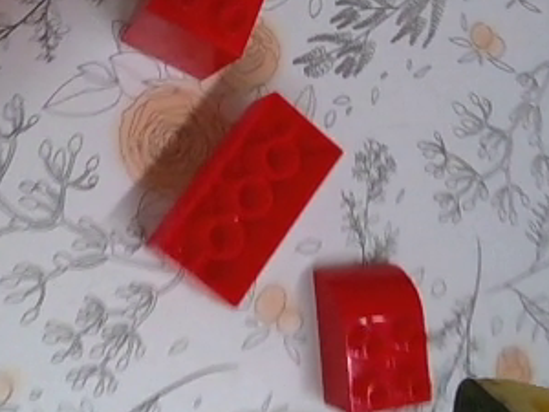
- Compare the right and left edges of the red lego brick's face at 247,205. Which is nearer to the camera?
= the left edge
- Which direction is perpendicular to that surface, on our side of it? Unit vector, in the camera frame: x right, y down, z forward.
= (0.36, -0.07, -0.93)
